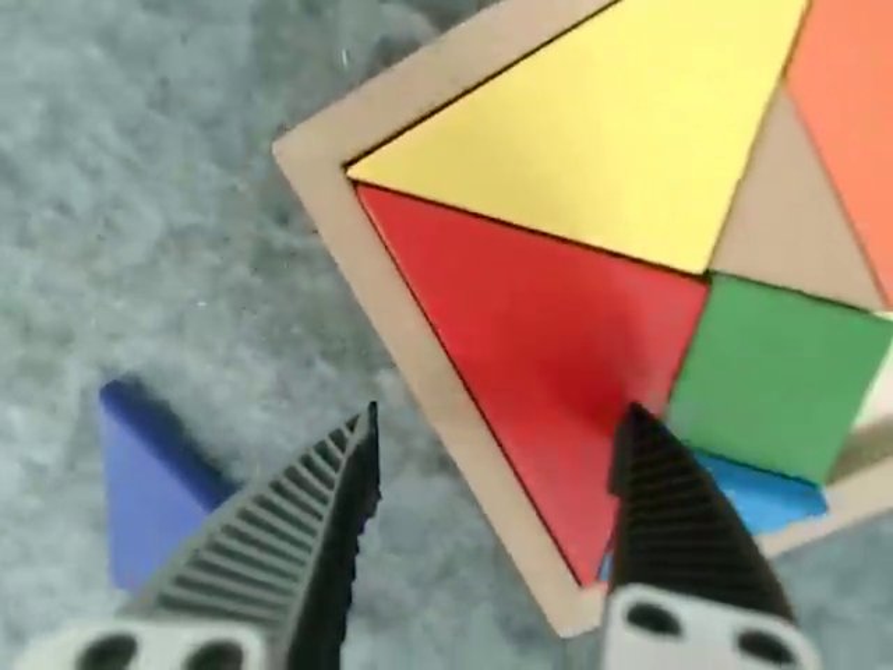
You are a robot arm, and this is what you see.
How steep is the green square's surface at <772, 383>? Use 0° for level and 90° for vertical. 3°.
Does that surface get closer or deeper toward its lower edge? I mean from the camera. Deeper.
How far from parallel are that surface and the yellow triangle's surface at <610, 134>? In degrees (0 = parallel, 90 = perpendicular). 2°.
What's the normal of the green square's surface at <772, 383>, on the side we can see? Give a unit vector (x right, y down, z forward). [-0.04, 0.27, -0.96]
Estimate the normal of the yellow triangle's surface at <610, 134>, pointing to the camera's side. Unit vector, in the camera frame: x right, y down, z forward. [-0.06, 0.27, -0.96]
